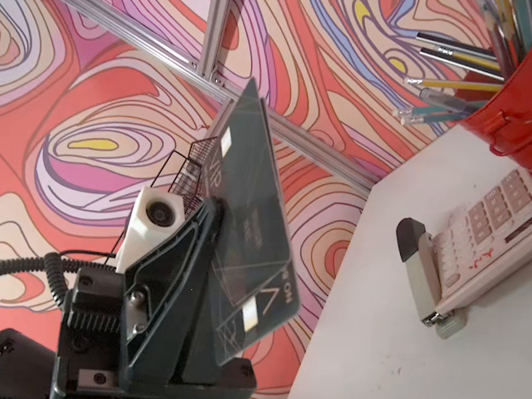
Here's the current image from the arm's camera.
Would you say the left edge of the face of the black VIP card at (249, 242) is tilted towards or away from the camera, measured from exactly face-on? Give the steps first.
Normal (right, down, forward): (-0.83, -0.23, -0.50)
Result: away

